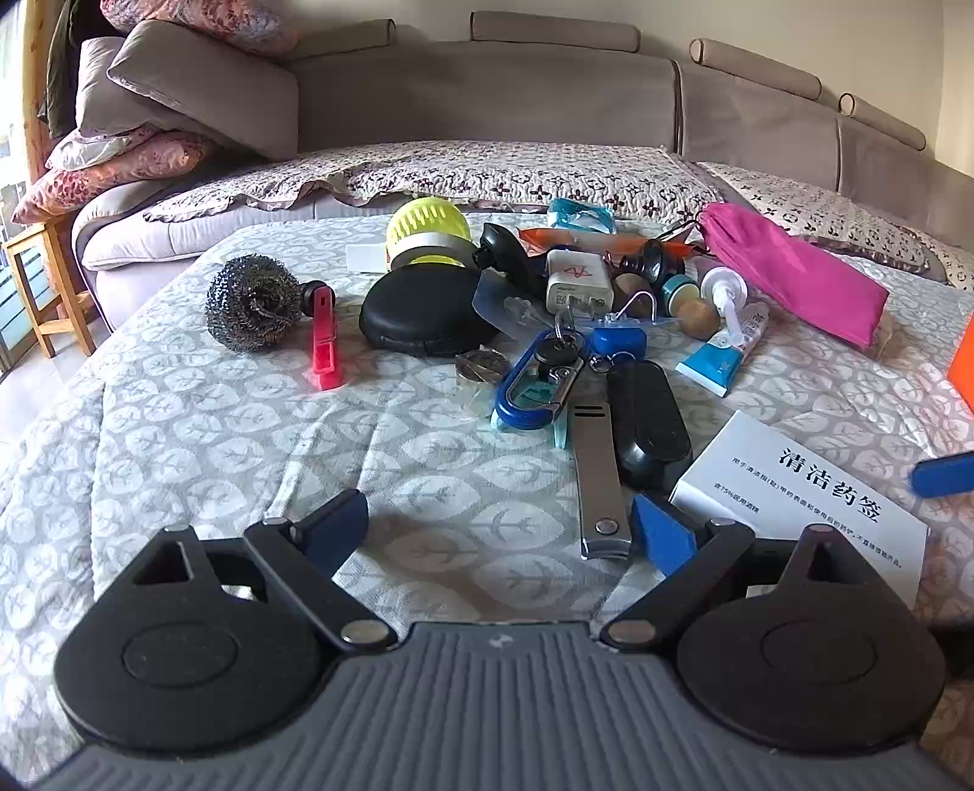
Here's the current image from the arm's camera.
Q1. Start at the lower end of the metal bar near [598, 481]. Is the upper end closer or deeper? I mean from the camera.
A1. Deeper.

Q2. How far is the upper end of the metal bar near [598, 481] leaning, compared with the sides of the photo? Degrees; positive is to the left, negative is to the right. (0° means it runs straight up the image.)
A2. 8

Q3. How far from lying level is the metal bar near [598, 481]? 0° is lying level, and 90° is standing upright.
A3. 4°.

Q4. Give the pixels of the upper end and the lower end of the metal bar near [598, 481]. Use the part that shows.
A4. [586, 402] and [608, 560]

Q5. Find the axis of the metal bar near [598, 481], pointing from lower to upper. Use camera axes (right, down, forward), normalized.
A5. x=0.08, y=-0.57, z=0.81

